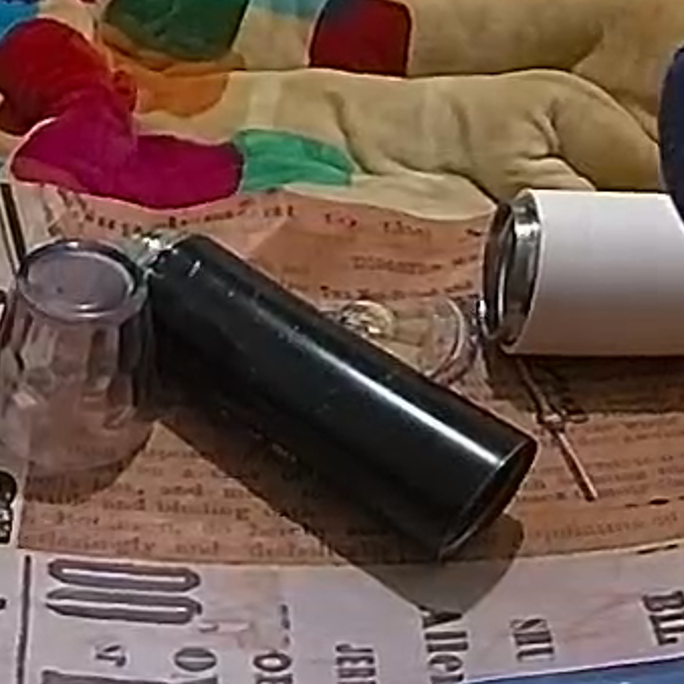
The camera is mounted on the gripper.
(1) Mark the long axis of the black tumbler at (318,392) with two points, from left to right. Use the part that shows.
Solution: (144,259) and (495,516)
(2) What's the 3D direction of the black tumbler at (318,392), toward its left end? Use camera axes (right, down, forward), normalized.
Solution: x=-0.74, y=-0.56, z=0.37
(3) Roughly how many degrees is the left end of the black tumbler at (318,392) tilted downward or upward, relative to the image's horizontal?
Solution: Up by 36 deg
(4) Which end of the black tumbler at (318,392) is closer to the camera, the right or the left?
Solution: Right
